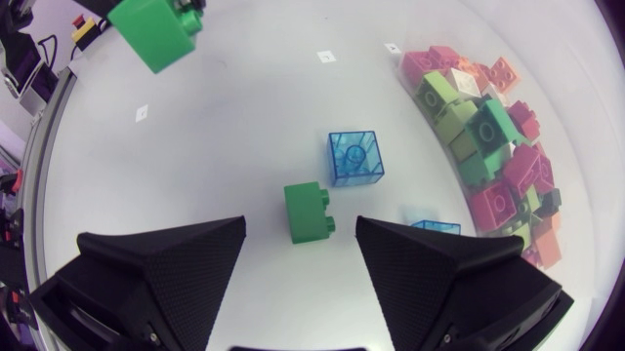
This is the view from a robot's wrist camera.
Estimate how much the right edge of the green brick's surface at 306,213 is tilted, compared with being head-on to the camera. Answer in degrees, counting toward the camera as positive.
-1
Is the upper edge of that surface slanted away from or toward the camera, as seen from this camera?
Away.
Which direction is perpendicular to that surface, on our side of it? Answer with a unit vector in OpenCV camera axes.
[0.04, -0.35, -0.94]
